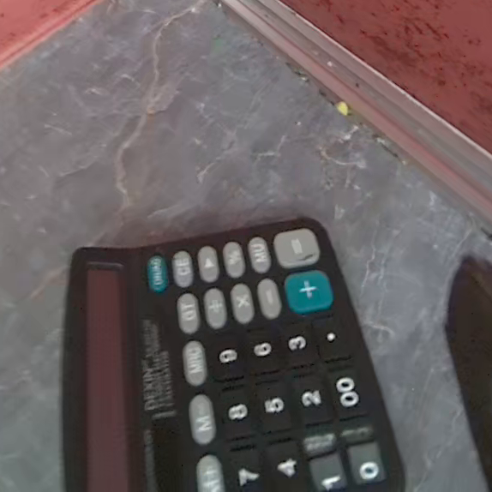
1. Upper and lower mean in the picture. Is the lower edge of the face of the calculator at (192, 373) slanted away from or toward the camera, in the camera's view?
Toward the camera.
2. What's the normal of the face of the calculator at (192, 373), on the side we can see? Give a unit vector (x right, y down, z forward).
(-0.02, -0.45, -0.89)
